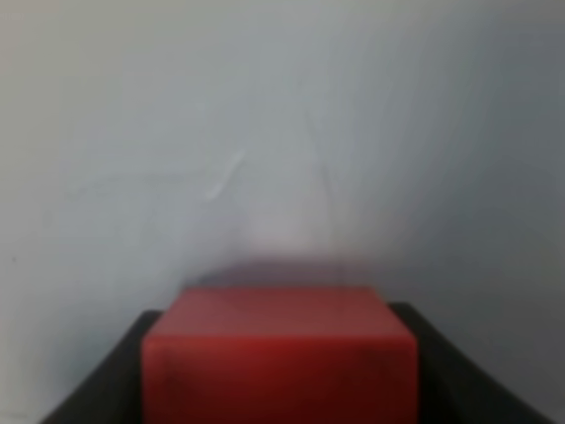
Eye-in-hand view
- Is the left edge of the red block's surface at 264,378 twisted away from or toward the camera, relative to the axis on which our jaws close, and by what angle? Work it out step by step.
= Normal (right, down, forward): [0.03, 0.12, -0.99]
Line between the fingertips: [1.00, 0.00, 0.09]
Result: 3 degrees away from the camera
